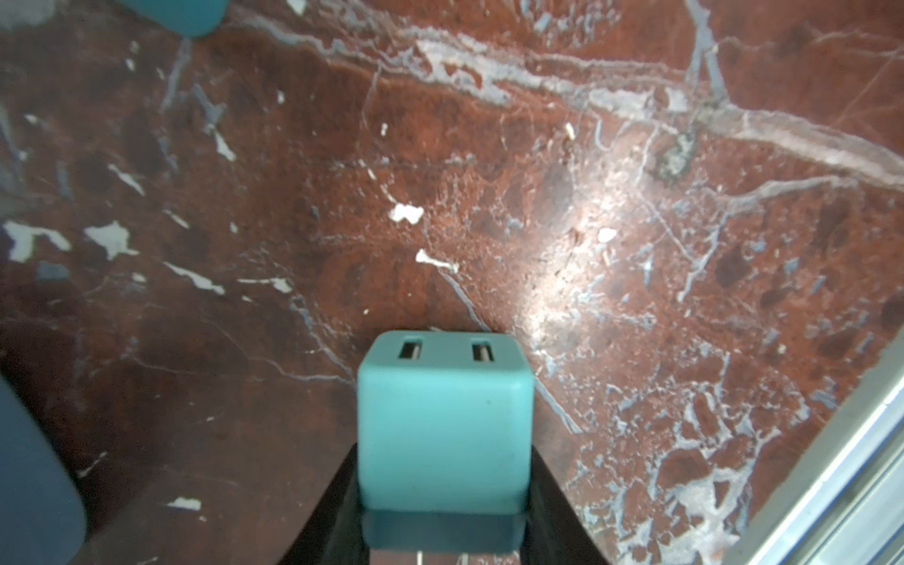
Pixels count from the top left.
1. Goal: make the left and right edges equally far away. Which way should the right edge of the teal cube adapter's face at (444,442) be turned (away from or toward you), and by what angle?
Turn it 2° away from me
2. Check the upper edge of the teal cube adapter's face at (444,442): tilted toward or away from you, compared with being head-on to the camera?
Toward me
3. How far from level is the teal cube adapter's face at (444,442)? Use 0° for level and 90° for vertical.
5°
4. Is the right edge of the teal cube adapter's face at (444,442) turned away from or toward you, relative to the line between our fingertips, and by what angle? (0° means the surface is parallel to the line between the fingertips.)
2° toward me
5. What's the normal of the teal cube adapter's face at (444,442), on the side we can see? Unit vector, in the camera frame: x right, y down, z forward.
(-0.01, 0.16, -0.99)
